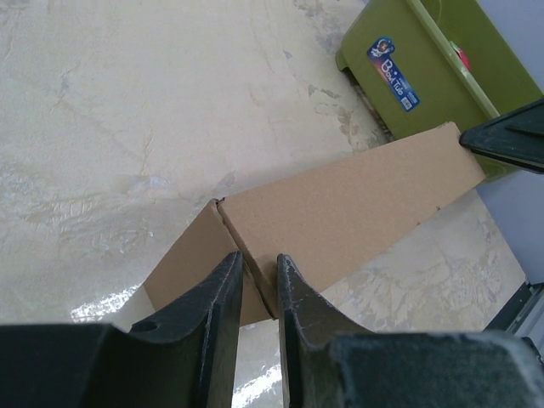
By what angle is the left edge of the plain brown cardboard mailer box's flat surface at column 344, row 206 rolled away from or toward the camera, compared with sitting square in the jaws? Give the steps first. Normal (right, down, forward): x=0.45, y=-0.42, z=-0.79
Line between the fingertips: x=1.00, y=0.00, z=0.00
Result: Toward by 26 deg
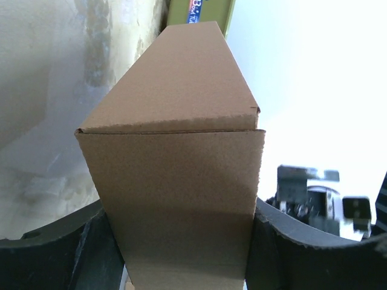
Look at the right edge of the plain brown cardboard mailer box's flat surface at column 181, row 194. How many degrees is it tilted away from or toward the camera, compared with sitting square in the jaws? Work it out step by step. Normal (right, down, forward): x=-0.05, y=0.53, z=-0.84
Line between the fingertips: x=1.00, y=0.00, z=0.00
Result: Toward by 3 deg
